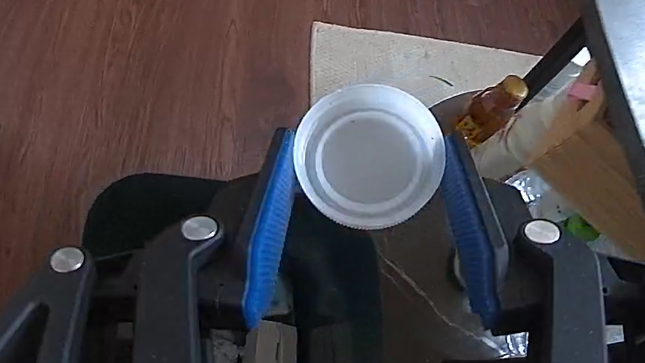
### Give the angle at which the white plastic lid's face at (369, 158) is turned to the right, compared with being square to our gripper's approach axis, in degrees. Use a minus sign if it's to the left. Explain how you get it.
Normal (right, down, forward): (-0.08, -0.13, -0.99)
Fingers: (0.08, -0.57, 0.82)
Result: 0

